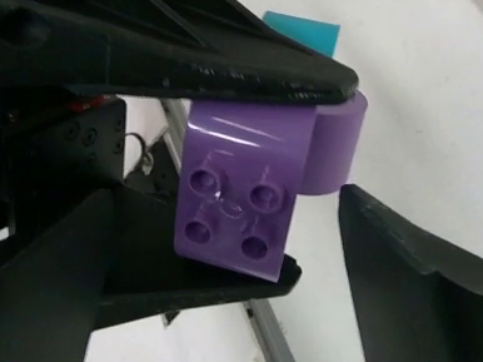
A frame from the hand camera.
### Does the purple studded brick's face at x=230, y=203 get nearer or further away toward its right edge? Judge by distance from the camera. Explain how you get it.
Normal (right, down, forward): x=-0.20, y=0.49, z=-0.85
Result: nearer

